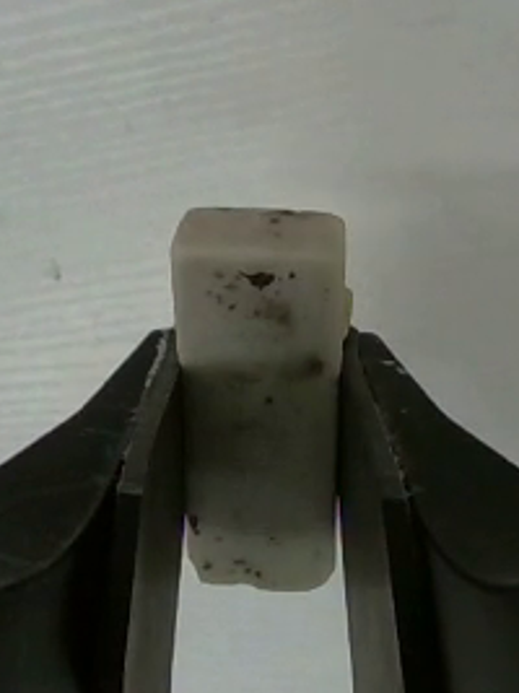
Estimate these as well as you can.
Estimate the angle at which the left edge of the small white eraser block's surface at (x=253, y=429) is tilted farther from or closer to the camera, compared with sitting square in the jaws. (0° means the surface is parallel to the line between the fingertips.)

6 degrees farther

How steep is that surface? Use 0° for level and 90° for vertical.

6 degrees

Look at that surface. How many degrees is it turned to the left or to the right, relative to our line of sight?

9 degrees left

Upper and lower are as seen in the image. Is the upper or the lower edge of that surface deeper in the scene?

Lower

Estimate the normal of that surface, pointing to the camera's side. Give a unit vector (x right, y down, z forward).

[-0.12, 0.52, -0.85]

